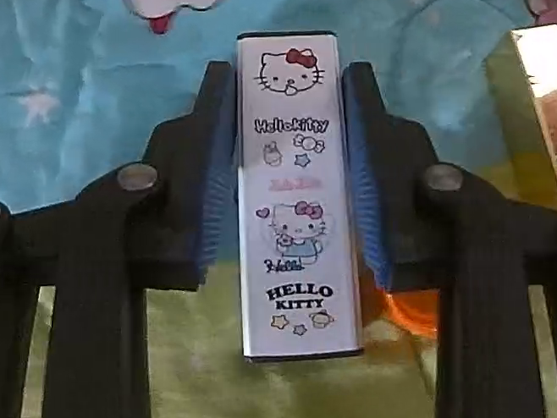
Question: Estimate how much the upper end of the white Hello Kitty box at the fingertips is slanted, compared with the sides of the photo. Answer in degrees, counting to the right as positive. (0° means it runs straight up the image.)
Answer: -3

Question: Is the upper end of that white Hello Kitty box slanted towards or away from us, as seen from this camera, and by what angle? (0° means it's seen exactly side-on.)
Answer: away by 12 degrees

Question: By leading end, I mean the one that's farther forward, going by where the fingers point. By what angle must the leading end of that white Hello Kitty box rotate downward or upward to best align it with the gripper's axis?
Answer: turn it down by 35 degrees

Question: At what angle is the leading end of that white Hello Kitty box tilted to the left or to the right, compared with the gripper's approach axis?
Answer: left by 3 degrees

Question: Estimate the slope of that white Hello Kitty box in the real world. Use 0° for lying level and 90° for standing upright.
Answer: 3 degrees

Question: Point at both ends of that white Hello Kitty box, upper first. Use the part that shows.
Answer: column 284, row 33 and column 299, row 359

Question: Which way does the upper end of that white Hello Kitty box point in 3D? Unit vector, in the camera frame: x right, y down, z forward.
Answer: (-0.03, -0.98, 0.18)

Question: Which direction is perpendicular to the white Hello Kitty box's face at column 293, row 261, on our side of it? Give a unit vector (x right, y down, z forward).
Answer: (0.01, -0.23, -0.97)

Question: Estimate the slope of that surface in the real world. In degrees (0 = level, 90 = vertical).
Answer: 9 degrees

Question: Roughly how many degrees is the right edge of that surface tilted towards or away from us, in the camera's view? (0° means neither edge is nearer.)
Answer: away by 2 degrees

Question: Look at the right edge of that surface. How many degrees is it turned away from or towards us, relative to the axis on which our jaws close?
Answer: away by 1 degree

